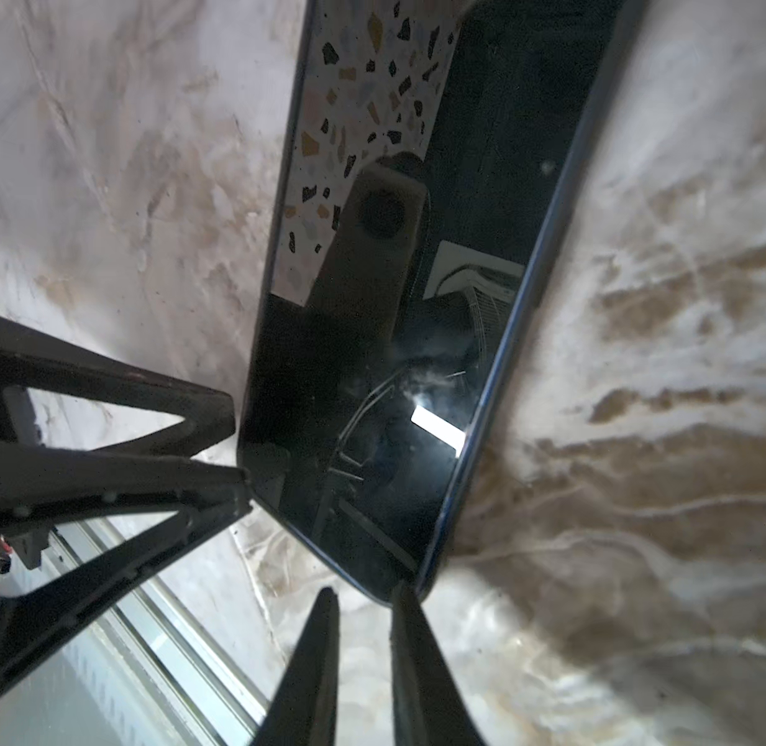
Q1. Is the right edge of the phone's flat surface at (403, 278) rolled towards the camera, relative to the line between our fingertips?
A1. yes

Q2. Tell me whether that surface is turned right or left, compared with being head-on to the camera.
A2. left

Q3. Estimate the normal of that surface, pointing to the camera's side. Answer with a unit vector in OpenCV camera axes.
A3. (-0.52, 0.14, -0.84)

